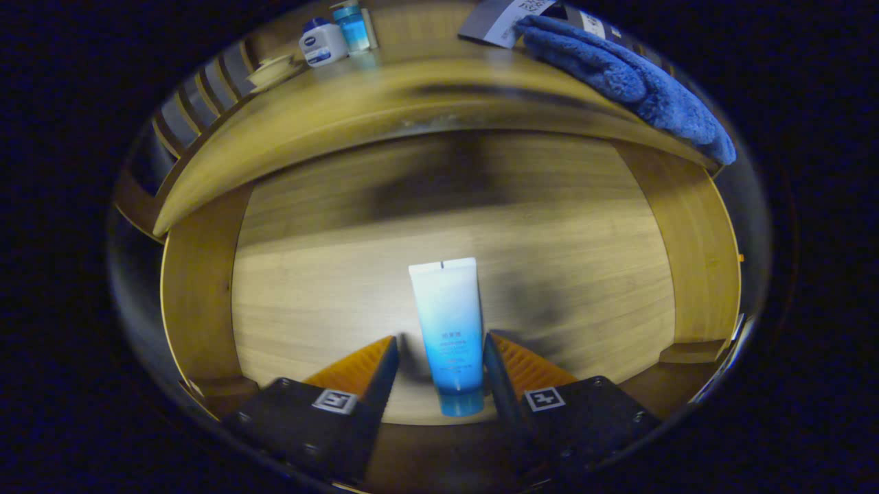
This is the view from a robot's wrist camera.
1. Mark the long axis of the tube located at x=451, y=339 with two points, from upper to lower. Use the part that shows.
x=439, y=261 and x=463, y=416
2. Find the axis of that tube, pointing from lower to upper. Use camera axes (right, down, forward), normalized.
[-0.12, -0.99, 0.11]
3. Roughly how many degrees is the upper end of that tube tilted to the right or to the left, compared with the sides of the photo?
Left by 9 deg
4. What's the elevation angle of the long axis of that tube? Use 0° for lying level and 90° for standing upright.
11 deg
